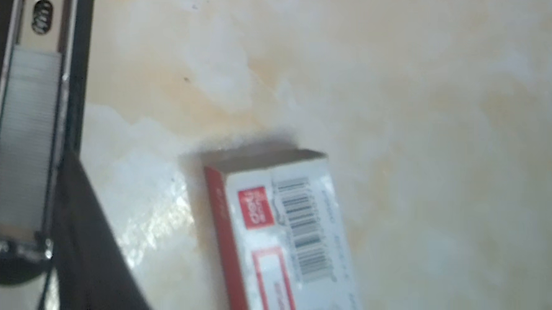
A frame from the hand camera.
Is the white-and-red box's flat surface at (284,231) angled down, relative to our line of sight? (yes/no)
yes
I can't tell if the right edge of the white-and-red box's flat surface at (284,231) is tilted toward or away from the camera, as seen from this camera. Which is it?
away
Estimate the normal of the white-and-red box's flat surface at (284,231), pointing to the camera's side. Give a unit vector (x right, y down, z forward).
x=0.63, y=0.13, z=-0.77
